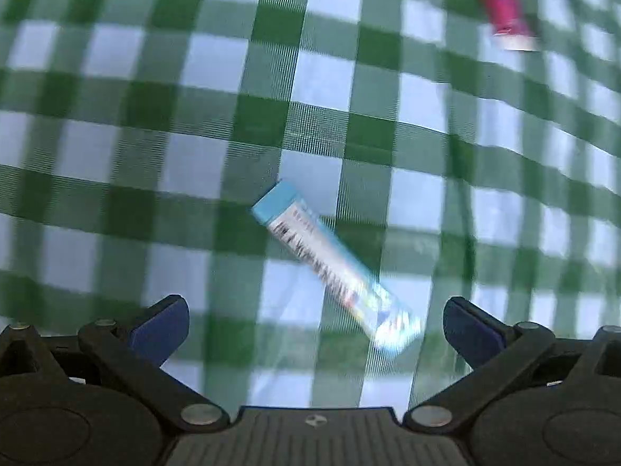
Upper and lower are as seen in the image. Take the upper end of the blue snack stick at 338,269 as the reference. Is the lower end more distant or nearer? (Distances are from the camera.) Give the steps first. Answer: Ends: lower 409,345; upper 268,192
Axis, upper to lower (right, down, forward): [0.67, 0.74, 0.12]
Result: more distant
